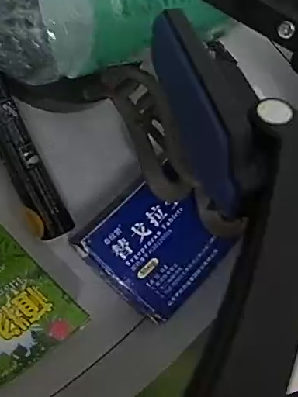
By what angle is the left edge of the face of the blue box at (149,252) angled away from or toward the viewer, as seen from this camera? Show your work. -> Normal (right, down, forward): [0.44, -0.06, -0.89]
Result: toward by 27 degrees
